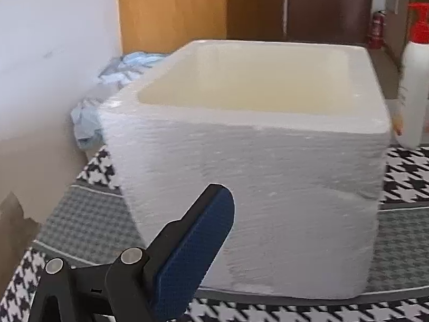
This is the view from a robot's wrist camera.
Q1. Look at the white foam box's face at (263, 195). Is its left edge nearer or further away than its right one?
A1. further away

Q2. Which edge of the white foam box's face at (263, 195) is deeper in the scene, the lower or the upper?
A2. the lower edge

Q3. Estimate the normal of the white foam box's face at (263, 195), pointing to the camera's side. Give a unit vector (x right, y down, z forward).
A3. x=-0.30, y=0.56, z=-0.77

